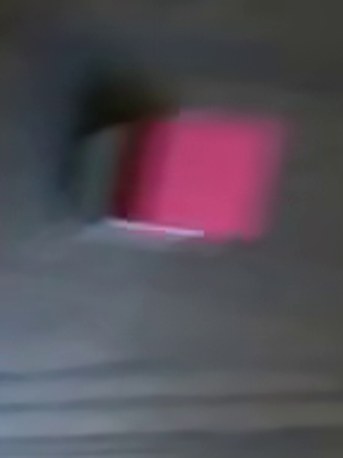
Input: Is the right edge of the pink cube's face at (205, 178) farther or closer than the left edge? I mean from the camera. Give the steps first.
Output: Normal (right, down, forward): (0.40, 0.03, -0.92)
Result: farther
